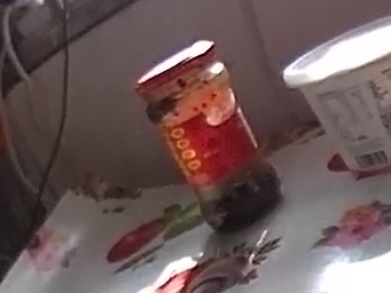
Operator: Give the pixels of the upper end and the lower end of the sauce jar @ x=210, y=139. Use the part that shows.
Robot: x=171, y=56 and x=252, y=222
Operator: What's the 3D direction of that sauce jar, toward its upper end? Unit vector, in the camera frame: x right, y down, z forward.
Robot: (-0.47, -0.86, -0.19)
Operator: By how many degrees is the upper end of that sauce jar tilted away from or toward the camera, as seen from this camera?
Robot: 11° toward
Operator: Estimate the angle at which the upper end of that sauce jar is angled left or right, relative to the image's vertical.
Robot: 26° left
